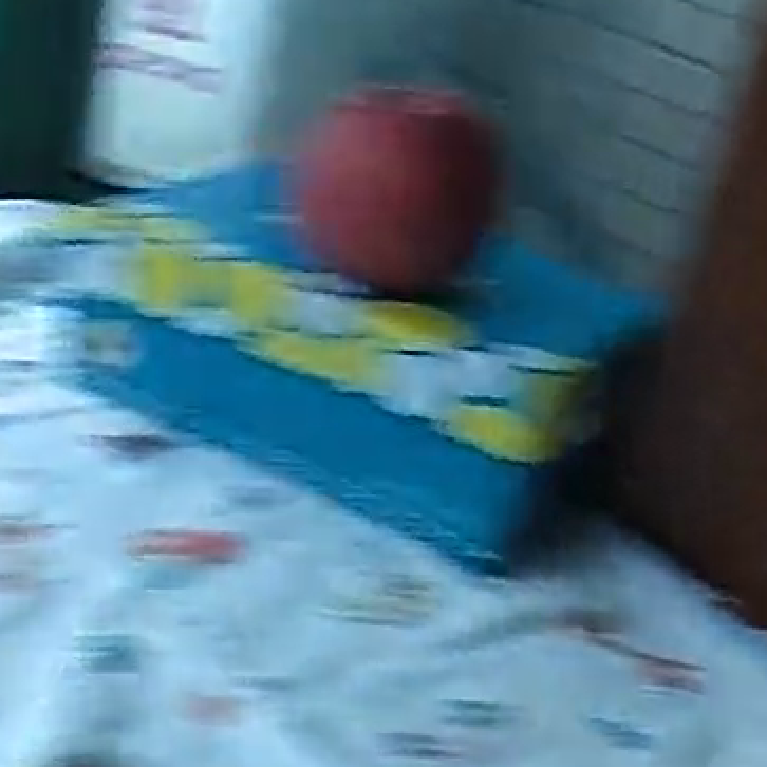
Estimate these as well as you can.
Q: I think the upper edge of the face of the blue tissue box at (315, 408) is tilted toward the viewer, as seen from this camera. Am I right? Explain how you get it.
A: Normal (right, down, forward): x=-0.50, y=0.30, z=-0.81
Result: Yes
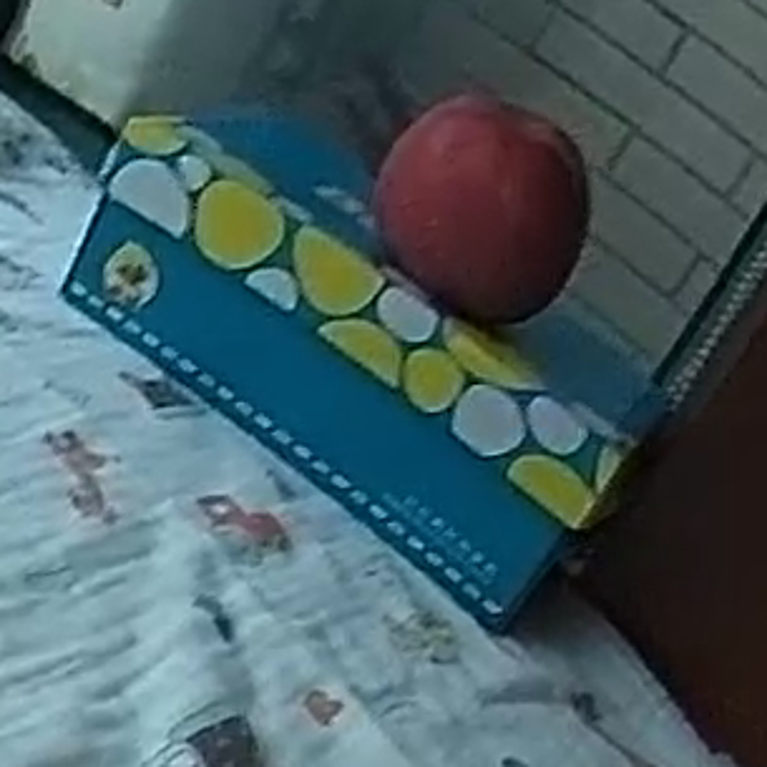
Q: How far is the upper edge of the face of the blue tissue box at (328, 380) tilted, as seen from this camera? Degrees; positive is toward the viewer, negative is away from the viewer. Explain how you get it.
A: Normal (right, down, forward): x=-0.35, y=0.21, z=-0.91
Result: 14
